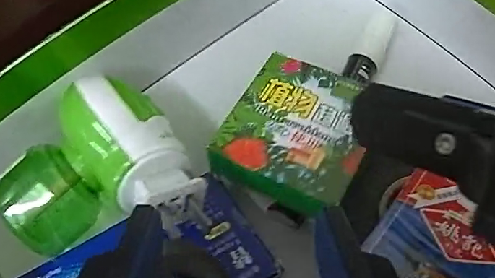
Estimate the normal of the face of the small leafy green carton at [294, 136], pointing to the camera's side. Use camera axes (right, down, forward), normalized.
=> x=-0.14, y=-0.49, z=-0.86
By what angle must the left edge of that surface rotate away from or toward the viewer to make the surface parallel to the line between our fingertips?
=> turn it 9 degrees toward the viewer
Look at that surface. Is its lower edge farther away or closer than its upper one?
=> closer
